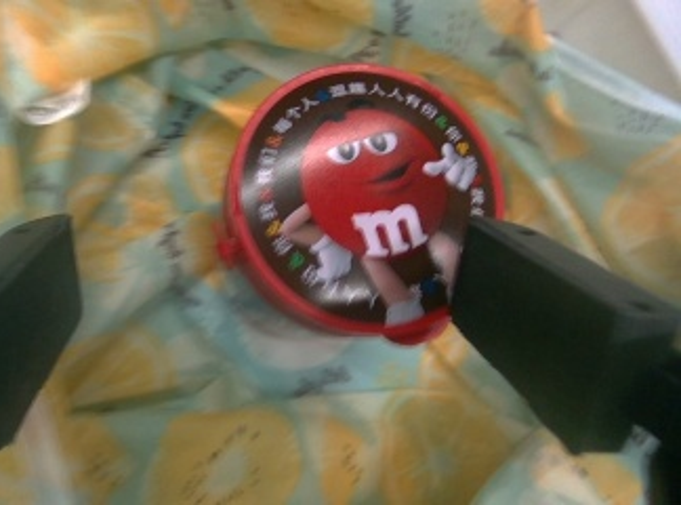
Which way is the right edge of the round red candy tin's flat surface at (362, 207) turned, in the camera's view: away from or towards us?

Away.

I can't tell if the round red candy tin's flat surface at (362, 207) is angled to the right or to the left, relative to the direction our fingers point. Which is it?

Right.

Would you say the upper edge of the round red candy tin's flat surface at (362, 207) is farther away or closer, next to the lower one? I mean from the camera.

Farther away.

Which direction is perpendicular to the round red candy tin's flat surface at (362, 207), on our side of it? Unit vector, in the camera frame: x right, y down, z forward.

[0.34, -0.22, -0.91]

